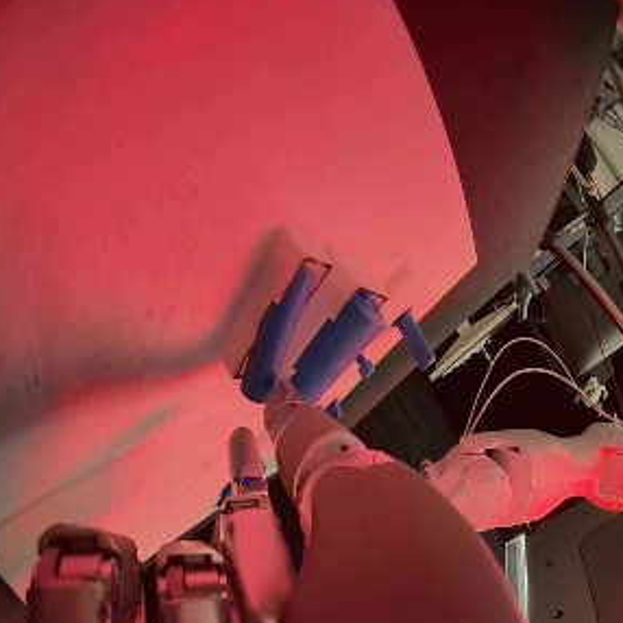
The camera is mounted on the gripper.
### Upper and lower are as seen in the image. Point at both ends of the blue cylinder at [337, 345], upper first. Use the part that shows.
[379, 301] and [296, 389]

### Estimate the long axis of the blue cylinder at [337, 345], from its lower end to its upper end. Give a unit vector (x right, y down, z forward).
x=0.69, y=-0.66, z=-0.30

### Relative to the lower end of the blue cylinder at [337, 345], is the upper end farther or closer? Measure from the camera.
closer

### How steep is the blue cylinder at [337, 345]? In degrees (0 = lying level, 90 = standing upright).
3 degrees

